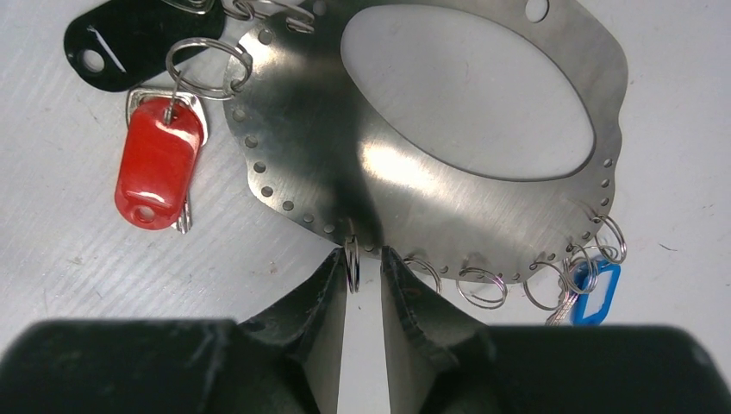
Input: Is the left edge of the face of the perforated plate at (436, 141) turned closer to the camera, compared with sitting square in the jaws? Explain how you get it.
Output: Normal (right, down, forward): (0.17, 0.42, -0.89)
Line between the fingertips: (1.00, 0.00, -0.01)
Result: Yep
